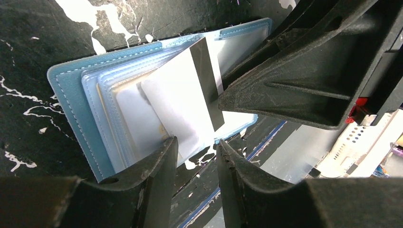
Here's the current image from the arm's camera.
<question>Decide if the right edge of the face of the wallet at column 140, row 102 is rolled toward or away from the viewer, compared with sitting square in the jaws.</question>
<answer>away</answer>
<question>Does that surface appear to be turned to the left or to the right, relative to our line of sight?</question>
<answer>right</answer>
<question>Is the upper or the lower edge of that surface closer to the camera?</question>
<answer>upper</answer>
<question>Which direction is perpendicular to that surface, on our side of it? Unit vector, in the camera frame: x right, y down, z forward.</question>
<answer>[0.58, 0.43, -0.70]</answer>
